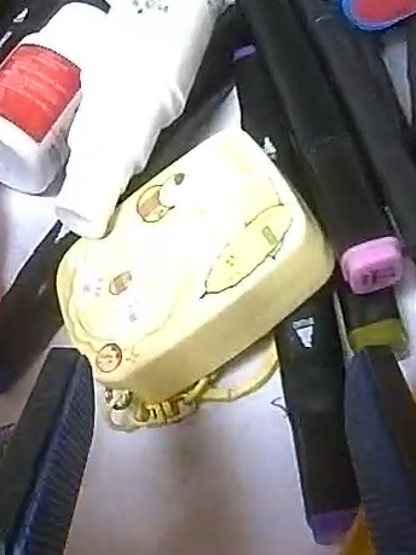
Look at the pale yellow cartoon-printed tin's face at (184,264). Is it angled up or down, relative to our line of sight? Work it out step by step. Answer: Normal (right, down, forward): x=-0.47, y=-0.37, z=-0.80
Result: Up
